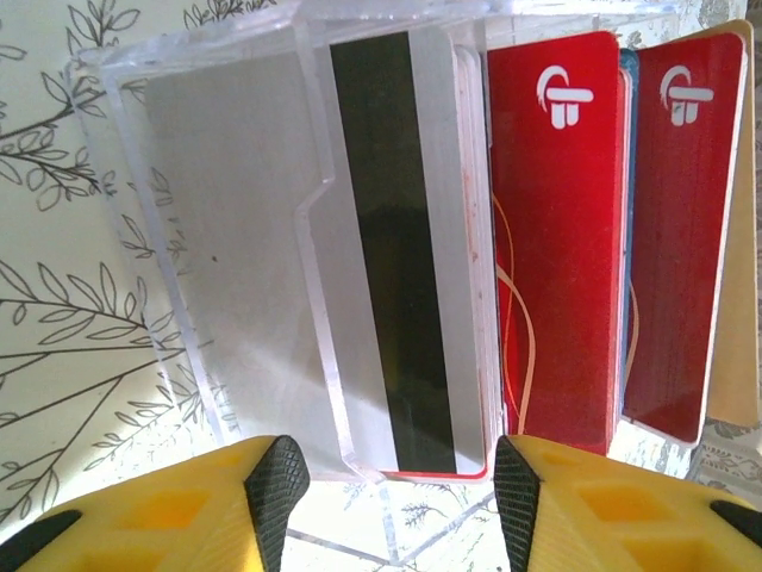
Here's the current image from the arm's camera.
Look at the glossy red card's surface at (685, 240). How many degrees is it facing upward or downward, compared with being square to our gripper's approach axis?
Up by 2 degrees.
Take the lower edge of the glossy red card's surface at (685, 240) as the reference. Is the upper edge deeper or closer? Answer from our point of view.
Closer.
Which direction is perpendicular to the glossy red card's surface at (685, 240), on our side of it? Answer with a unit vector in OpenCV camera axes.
(-0.57, 0.34, -0.74)
